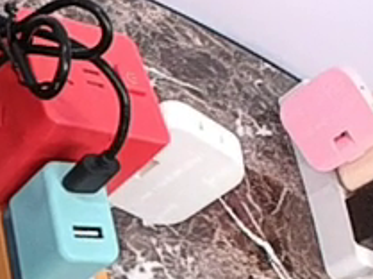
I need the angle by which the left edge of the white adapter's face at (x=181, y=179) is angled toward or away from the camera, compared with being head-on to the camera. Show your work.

Normal (right, down, forward): (0.08, 0.75, -0.66)
Result: toward by 6°

